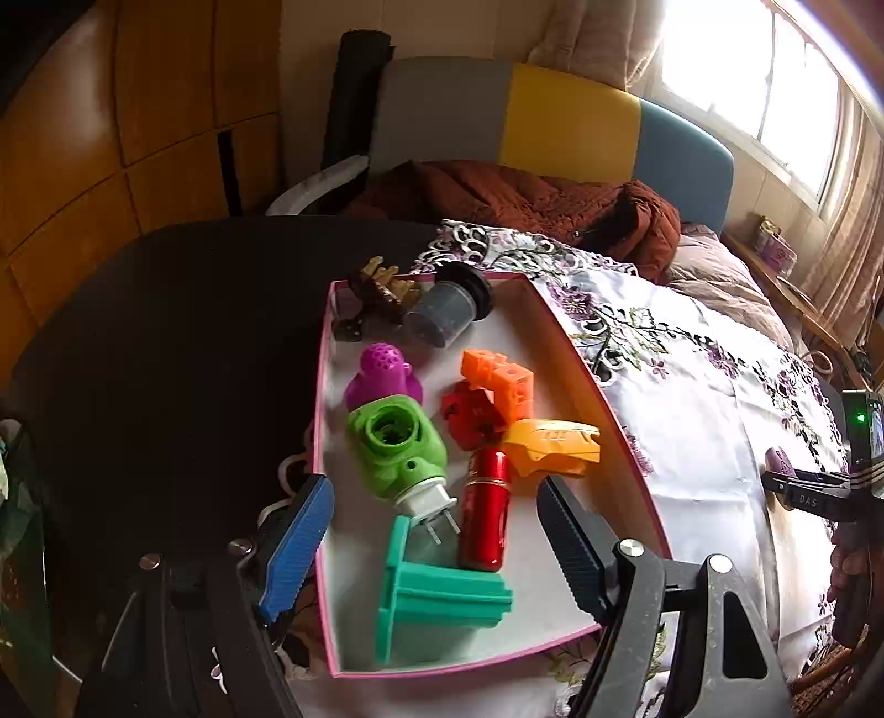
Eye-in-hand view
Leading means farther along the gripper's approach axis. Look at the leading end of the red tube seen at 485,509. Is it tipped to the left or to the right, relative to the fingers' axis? Right.
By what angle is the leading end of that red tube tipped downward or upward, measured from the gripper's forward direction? 37 deg up.
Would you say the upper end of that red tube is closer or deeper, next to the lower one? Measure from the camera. Deeper.
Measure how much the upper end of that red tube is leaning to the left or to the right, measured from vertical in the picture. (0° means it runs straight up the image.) 7 deg right.
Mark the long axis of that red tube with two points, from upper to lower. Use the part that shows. 492,448 and 477,570
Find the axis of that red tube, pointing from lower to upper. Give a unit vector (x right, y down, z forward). [0.16, -0.73, 0.66]
